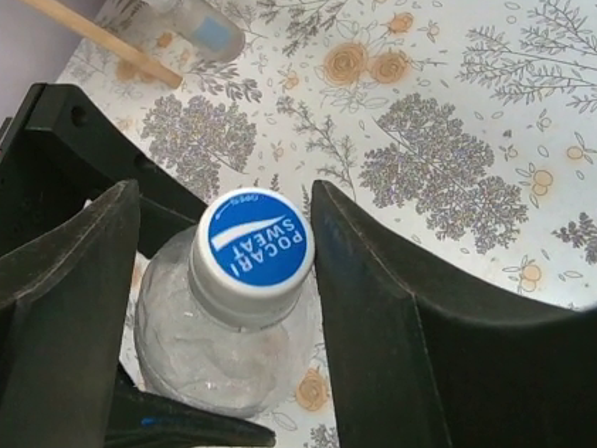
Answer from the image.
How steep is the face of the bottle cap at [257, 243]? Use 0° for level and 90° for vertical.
43 degrees.

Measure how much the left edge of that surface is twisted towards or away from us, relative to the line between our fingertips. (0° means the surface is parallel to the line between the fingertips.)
6 degrees towards.

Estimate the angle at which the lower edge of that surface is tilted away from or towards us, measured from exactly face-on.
22 degrees towards.

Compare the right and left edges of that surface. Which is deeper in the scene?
Right.

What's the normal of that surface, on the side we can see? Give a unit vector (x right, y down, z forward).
(0.21, -0.40, -0.89)

